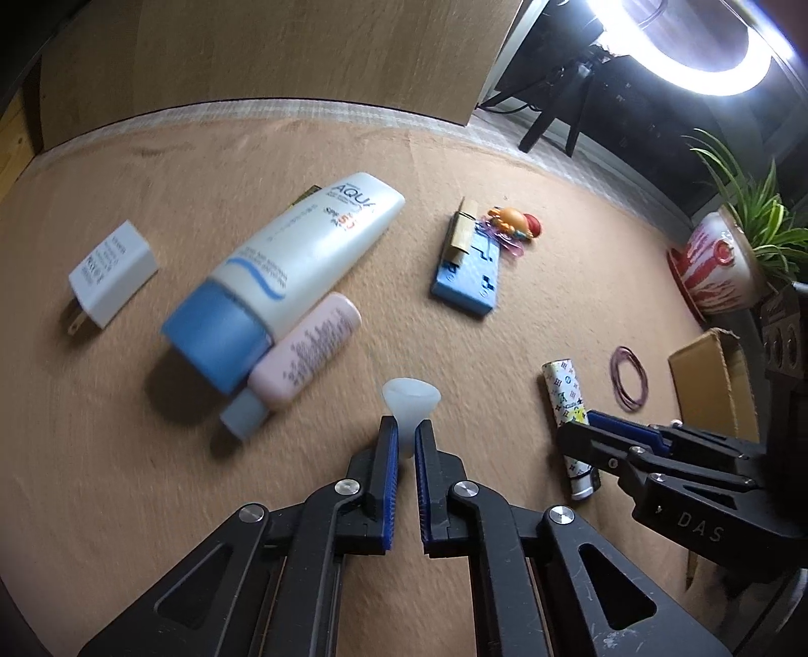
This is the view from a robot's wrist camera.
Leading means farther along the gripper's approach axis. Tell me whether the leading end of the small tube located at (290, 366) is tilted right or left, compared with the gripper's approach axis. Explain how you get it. Ends: upper (351, 302); lower (232, 433)
Axis, lower to upper (right, down, forward): x=0.59, y=-0.69, z=0.41
Fingers: x=-0.01, y=-0.22, z=0.98
Result: right
